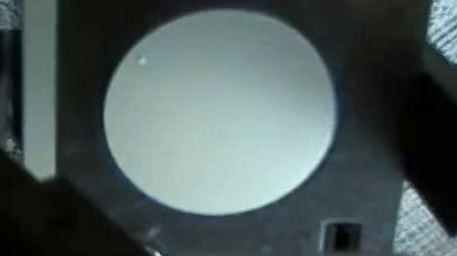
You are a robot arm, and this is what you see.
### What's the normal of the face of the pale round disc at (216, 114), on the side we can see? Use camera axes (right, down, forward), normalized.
(0.26, 0.42, -0.87)

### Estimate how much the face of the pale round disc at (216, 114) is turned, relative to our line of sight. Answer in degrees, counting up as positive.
-25

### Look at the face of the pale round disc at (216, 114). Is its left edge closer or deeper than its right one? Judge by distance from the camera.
closer

